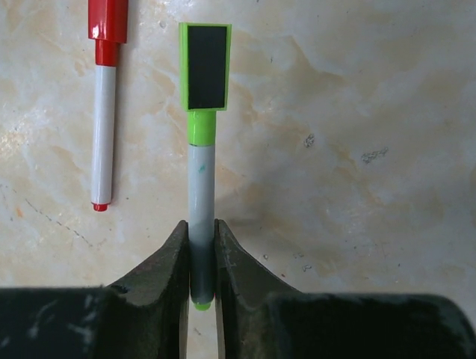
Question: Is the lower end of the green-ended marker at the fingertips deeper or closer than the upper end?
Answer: Deeper

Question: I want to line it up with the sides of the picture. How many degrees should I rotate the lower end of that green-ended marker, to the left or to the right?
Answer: 0 deg

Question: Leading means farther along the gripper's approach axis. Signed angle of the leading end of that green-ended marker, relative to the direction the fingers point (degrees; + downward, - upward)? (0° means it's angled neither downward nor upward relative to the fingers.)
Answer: -67

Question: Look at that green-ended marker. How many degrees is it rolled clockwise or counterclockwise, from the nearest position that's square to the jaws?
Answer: 0 deg

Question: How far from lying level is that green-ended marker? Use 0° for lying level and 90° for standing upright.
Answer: 10 deg

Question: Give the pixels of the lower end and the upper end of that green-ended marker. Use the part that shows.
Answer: (201, 310) and (202, 23)

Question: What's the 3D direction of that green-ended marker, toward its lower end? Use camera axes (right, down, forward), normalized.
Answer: (-0.05, 0.90, 0.43)

